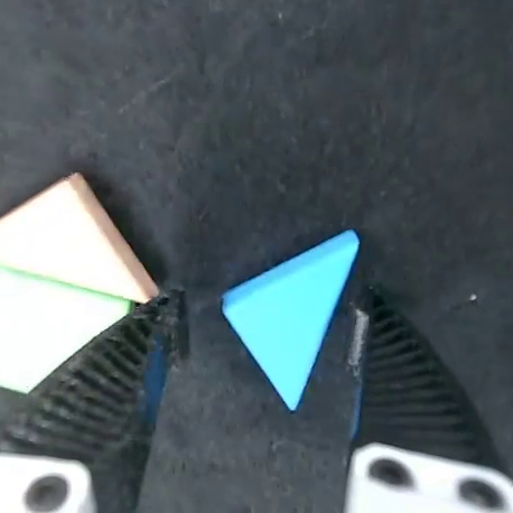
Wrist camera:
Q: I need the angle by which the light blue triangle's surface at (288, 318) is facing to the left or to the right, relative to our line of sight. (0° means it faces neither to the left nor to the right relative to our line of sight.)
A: right by 6°
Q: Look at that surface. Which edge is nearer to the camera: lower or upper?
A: upper
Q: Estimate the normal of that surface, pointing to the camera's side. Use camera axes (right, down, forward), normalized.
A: (0.04, 0.42, -0.91)
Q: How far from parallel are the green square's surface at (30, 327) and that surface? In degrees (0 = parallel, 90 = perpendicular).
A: 4°
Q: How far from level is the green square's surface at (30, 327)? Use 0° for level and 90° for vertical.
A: 1°
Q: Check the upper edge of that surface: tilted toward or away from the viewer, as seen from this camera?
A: toward
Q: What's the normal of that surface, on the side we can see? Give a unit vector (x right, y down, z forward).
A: (-0.03, 0.40, -0.92)
